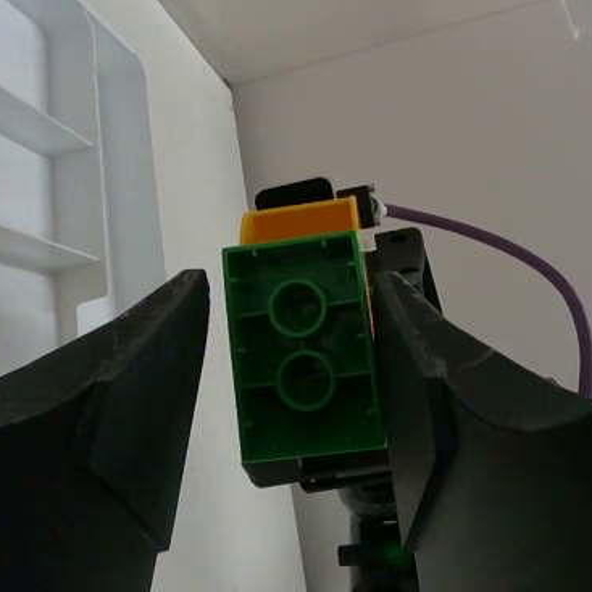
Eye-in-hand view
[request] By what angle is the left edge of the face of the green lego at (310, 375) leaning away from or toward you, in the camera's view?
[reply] 13° away from me
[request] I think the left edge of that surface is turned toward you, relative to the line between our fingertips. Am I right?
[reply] no
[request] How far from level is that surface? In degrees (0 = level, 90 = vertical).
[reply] 89°
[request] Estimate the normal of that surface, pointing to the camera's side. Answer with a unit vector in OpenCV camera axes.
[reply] [-0.25, -0.08, -0.97]
